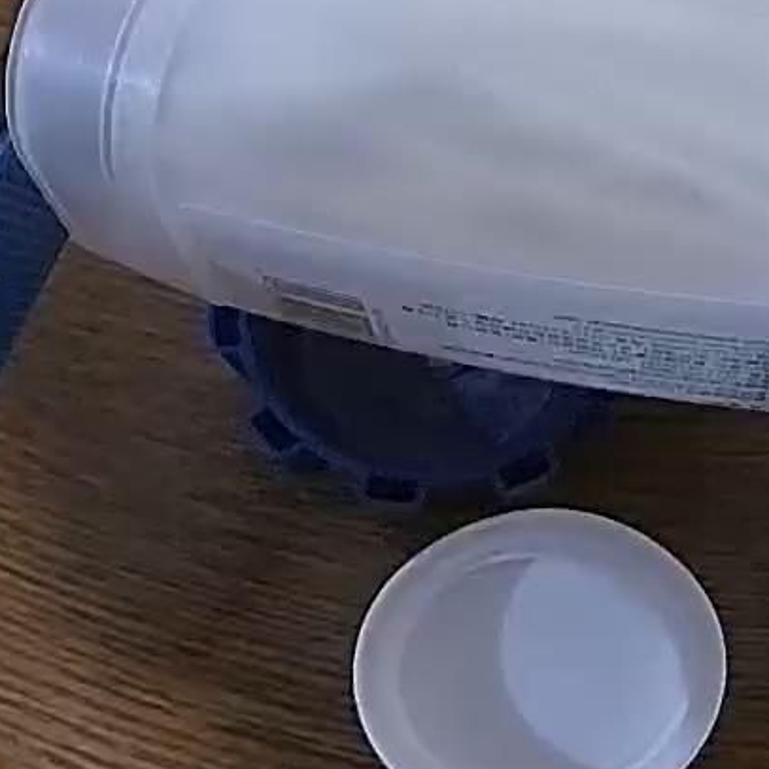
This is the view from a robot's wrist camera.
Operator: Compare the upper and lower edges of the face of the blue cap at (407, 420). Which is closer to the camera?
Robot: The lower edge
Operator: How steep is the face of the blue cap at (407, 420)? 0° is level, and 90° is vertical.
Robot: 6 deg
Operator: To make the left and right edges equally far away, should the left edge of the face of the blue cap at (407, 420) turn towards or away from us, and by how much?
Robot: Turn it 3 deg towards us
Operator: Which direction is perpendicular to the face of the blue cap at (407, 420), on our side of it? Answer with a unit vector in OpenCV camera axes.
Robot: [-0.07, -0.37, -0.93]
